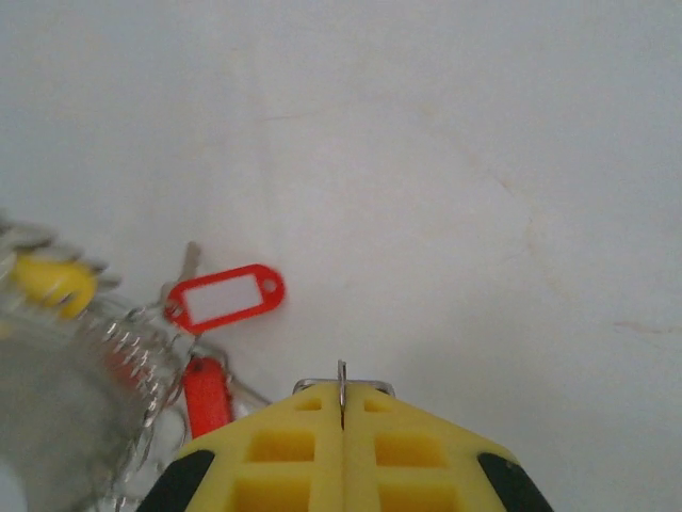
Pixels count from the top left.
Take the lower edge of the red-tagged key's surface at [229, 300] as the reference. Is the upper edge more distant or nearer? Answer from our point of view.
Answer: more distant
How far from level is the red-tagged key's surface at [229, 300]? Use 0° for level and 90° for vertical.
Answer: 41 deg
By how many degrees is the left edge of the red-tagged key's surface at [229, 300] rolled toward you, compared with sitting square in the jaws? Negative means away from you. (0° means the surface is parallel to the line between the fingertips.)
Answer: 21
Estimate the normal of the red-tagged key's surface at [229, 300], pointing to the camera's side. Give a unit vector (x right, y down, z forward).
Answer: [0.36, -0.35, -0.87]
